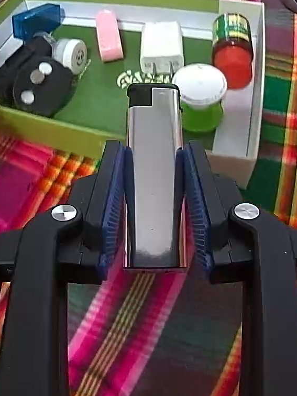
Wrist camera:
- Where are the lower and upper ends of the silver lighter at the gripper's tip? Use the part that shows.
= 156,271 and 151,83
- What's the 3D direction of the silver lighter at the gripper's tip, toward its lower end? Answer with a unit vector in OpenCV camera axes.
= [0.02, 0.98, -0.19]
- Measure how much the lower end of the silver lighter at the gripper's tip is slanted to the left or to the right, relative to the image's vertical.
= To the right by 2°.
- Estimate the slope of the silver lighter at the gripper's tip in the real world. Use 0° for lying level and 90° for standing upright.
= 12°.
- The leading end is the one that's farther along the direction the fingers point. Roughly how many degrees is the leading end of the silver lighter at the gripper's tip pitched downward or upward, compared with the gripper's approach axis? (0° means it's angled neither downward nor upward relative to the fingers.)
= Upward by 41°.
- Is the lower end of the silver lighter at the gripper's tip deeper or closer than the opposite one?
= Closer.
